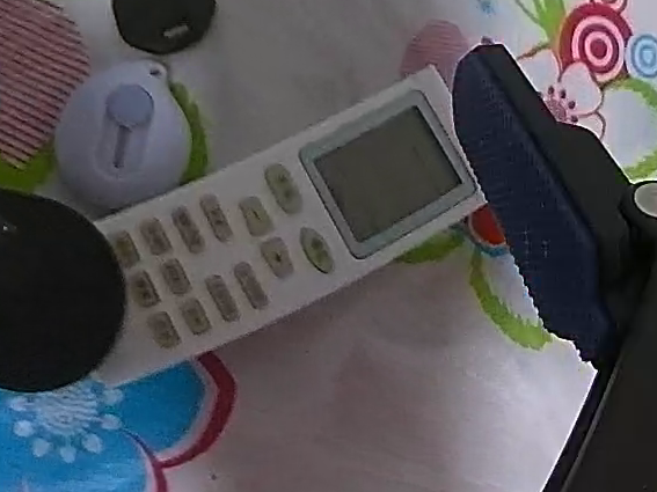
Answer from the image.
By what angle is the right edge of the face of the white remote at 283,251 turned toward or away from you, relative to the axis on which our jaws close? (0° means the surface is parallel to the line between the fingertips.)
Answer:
2 deg away from me
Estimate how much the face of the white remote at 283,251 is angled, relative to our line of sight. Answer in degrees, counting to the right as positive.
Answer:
6
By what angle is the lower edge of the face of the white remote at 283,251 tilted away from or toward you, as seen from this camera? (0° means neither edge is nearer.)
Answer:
3 deg toward me
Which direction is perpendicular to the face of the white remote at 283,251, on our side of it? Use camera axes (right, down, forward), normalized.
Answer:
x=0.17, y=-0.07, z=-0.98
